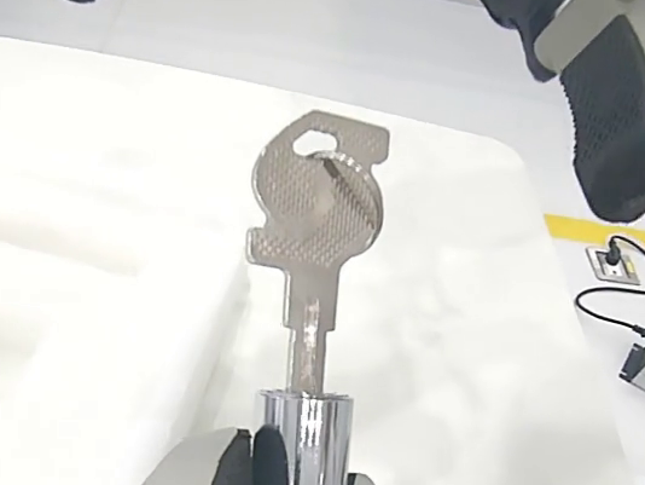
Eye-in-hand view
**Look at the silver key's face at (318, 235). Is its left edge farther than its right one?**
no

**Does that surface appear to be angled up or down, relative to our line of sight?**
up

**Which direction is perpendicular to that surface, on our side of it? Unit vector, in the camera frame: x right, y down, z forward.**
[0.21, -0.23, -0.95]

